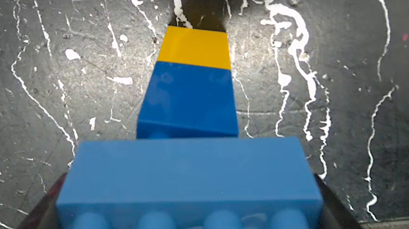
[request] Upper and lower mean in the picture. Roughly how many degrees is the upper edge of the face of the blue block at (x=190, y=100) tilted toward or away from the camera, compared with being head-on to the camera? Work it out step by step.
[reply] Normal (right, down, forward): (0.09, -0.75, -0.66)
Result: Away by 51°.
